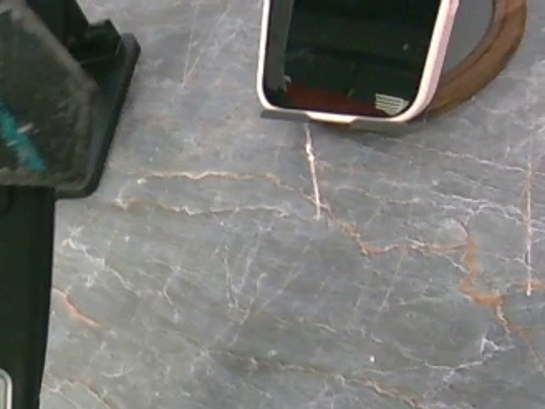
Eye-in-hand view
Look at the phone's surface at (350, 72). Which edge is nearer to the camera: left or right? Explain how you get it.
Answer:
Normal (right, down, forward): [-0.50, 0.26, -0.83]
Result: The right edge
